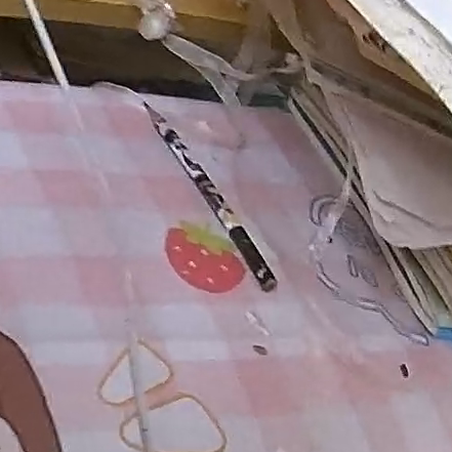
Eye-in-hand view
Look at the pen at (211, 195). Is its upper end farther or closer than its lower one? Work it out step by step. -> Ends: upper (143, 103); lower (272, 290)
Axis, lower to upper (right, down, forward): x=-0.48, y=-0.67, z=0.57
Result: farther
